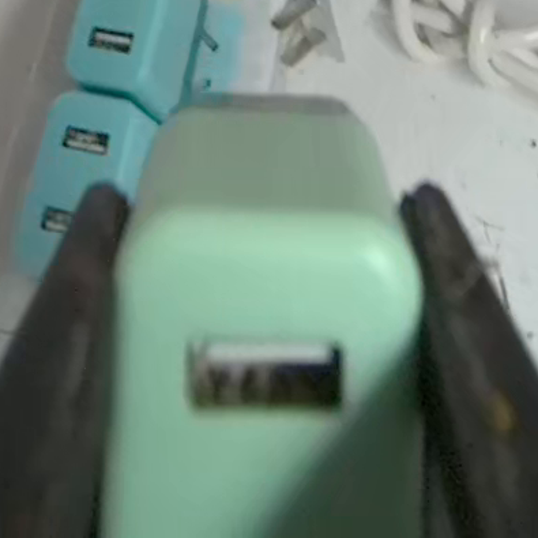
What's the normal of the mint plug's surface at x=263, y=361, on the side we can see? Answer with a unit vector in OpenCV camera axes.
(0.04, 0.47, -0.88)
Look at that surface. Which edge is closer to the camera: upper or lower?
upper
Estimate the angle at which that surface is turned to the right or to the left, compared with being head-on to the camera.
right by 2 deg
